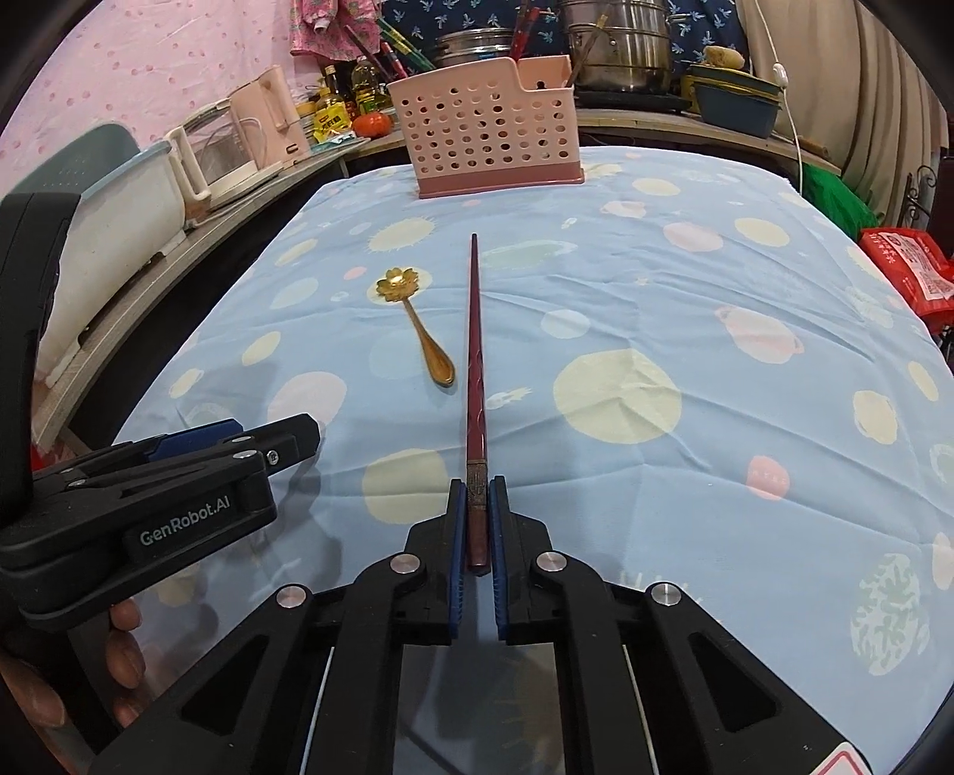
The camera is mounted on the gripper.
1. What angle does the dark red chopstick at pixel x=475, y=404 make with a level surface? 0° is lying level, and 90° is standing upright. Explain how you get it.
Ends: lower x=478, y=575; upper x=473, y=233
Axis, upper to lower (right, down, forward): [0.01, 0.72, -0.70]
Up: [-0.20, -0.66, -0.72]
Result: 1 deg
